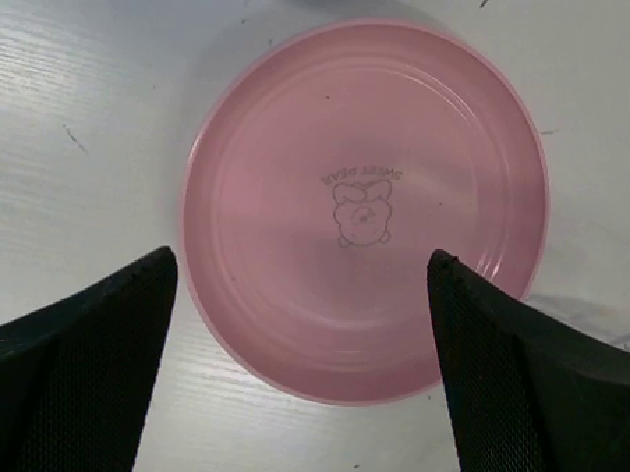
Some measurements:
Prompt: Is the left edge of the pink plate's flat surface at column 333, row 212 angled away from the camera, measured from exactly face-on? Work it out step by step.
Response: Normal (right, down, forward): [0.24, 0.22, -0.95]
Result: no

